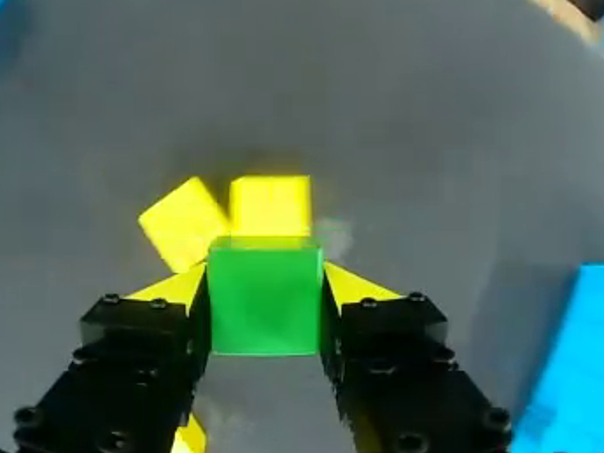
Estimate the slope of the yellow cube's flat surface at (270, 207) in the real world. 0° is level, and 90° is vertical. 1°.
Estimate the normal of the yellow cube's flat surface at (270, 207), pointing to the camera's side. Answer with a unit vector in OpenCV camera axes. x=0.14, y=0.02, z=-0.99
